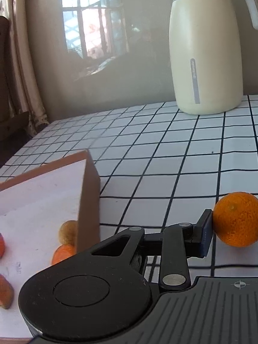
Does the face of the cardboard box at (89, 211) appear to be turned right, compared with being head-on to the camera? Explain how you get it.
Normal (right, down, forward): (0.96, -0.26, -0.08)
Result: Yep.
